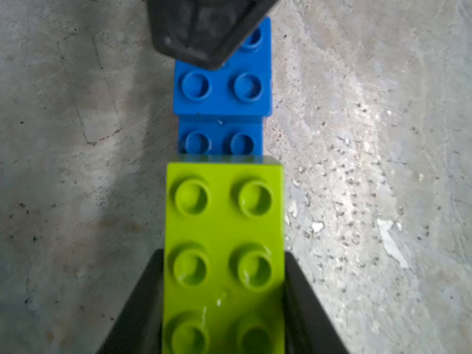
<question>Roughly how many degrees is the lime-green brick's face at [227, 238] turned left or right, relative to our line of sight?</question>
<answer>right by 2 deg</answer>
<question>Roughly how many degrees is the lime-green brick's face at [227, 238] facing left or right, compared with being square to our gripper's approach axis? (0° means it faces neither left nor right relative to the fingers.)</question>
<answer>right by 1 deg</answer>
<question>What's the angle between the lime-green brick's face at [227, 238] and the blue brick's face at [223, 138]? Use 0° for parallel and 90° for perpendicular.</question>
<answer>7 deg</answer>
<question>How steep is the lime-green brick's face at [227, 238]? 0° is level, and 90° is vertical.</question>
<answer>4 deg</answer>
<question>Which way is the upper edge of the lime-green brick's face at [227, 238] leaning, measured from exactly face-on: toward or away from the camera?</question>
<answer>toward the camera</answer>
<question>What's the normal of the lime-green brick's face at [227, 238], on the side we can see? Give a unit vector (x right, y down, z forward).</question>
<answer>[0.06, 0.13, -0.99]</answer>
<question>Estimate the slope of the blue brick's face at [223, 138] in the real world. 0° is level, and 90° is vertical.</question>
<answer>4 deg</answer>
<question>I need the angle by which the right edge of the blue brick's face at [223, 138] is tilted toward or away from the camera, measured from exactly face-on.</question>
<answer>away from the camera by 4 deg</answer>
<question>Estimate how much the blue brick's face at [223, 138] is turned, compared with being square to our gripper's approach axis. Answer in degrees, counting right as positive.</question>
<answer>4</answer>
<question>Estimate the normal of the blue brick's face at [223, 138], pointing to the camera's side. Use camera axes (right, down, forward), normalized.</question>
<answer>[0.11, 0.02, -0.99]</answer>
